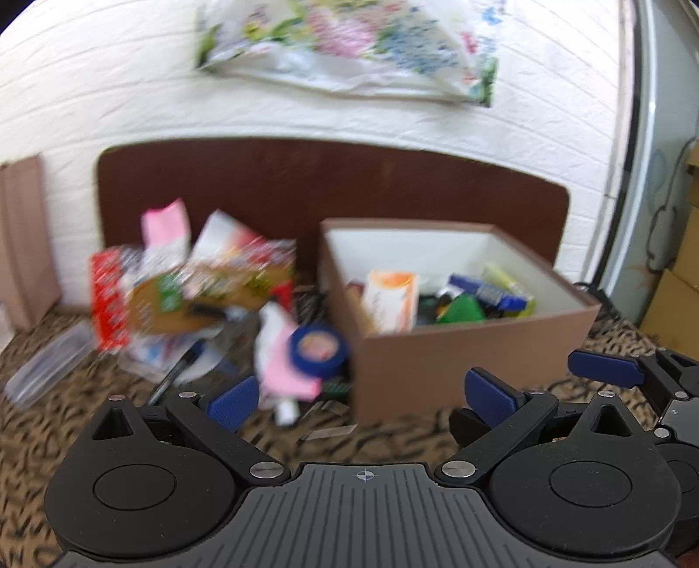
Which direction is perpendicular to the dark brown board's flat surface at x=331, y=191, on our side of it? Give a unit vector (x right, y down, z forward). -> x=0.21, y=0.40, z=-0.89
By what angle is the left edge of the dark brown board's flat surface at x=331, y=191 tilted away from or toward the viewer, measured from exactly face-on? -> toward by 9°
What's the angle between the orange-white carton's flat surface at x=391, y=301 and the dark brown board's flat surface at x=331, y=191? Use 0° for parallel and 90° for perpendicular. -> 62°
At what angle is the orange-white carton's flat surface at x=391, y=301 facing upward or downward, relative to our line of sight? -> up by 32°
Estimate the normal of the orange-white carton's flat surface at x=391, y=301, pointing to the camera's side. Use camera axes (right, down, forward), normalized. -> x=-0.13, y=-0.57, z=-0.81
